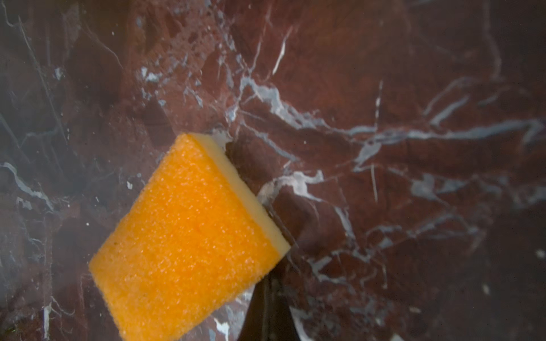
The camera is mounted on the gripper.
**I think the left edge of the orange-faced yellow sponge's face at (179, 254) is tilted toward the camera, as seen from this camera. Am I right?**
No.

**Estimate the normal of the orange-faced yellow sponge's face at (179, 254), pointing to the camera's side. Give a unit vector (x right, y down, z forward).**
x=-0.35, y=0.01, z=-0.94

